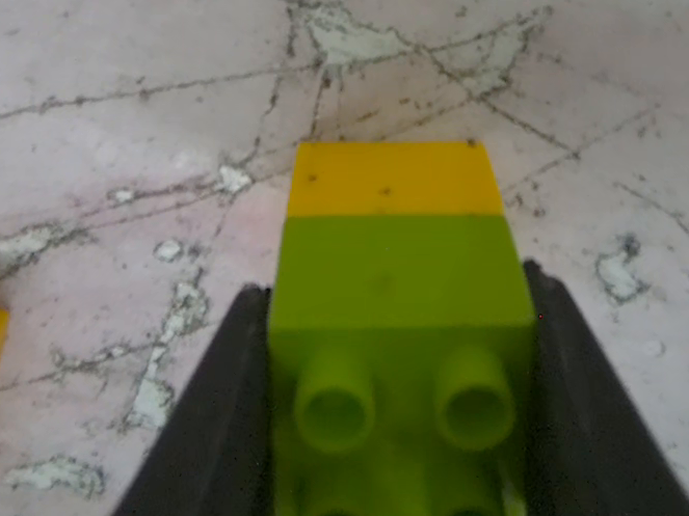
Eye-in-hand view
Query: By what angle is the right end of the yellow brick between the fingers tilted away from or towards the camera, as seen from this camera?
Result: away by 4 degrees
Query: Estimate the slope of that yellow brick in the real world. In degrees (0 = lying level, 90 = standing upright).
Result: 0 degrees
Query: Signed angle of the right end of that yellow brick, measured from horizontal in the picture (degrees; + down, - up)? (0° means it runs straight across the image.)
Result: 0
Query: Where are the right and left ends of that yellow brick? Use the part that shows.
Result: column 500, row 179 and column 288, row 180
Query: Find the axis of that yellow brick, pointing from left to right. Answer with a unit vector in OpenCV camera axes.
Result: [1.00, 0.00, 0.00]
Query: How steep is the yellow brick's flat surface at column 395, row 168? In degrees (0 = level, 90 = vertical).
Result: 81 degrees
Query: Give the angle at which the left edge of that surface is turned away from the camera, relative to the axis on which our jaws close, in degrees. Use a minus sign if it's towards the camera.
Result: -2
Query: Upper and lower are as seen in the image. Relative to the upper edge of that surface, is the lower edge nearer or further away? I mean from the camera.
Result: nearer
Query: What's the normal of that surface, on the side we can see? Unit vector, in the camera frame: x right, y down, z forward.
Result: [0.00, -0.69, -0.72]
